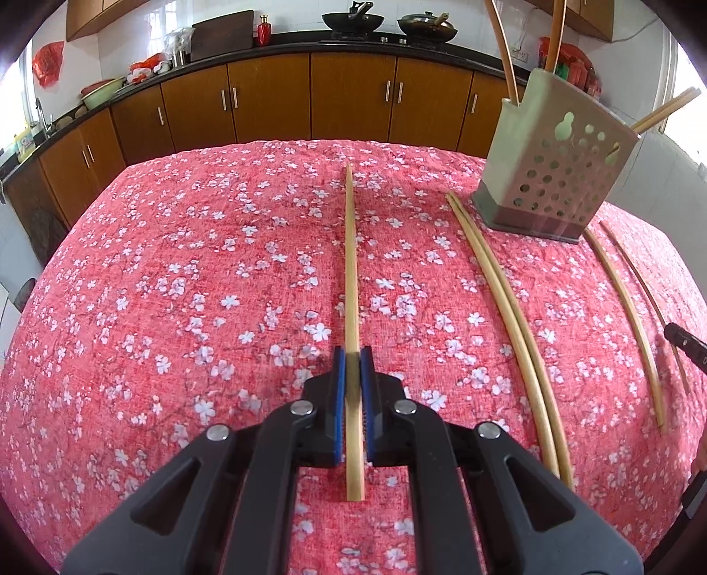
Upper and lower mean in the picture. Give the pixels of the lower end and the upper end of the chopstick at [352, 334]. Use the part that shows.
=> [354, 501] and [349, 164]
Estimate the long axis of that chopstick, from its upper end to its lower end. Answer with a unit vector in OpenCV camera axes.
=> x=0.02, y=0.78, z=-0.63
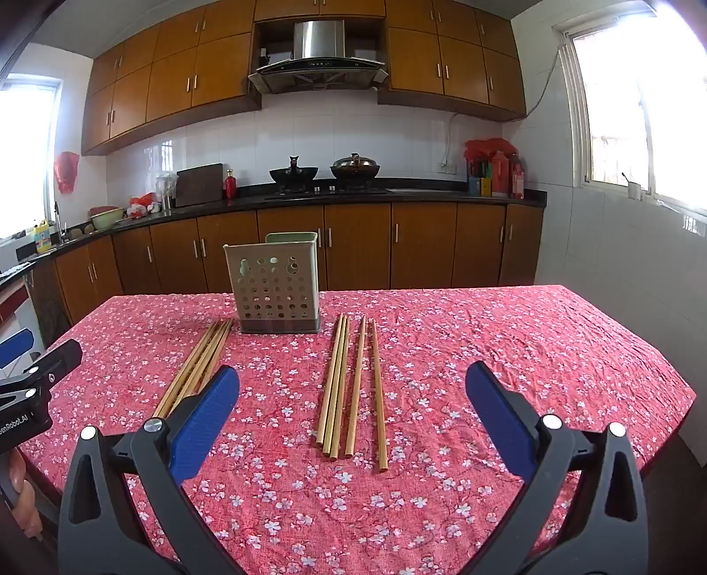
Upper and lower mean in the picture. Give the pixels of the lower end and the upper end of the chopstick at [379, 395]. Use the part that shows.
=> [384, 470] and [373, 319]
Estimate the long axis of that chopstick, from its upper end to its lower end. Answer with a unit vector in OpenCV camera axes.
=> x=-0.02, y=0.38, z=-0.92
